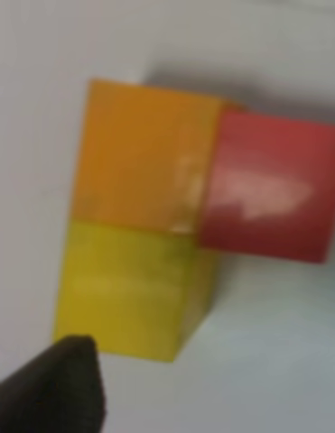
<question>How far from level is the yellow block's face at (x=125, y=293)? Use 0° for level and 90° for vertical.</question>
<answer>3°</answer>
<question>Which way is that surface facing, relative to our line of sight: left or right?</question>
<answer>left</answer>
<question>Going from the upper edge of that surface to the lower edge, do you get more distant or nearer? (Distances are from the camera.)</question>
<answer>more distant</answer>
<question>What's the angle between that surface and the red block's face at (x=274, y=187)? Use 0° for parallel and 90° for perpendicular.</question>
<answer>3°</answer>
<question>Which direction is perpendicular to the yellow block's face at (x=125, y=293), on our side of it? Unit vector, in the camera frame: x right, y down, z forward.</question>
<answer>(-0.29, 0.08, -0.95)</answer>
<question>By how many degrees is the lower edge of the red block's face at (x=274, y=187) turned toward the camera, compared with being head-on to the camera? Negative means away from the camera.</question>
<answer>-3</answer>
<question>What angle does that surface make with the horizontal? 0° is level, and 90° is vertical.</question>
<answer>3°</answer>
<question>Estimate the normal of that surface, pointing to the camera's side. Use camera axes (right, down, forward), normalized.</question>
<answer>(-0.25, 0.11, -0.96)</answer>
